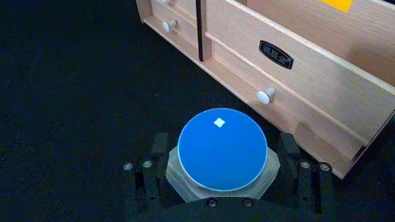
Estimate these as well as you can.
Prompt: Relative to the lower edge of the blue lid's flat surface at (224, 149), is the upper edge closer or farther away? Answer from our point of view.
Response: farther away

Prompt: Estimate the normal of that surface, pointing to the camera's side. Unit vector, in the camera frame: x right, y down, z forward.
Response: (-0.07, -0.57, -0.82)

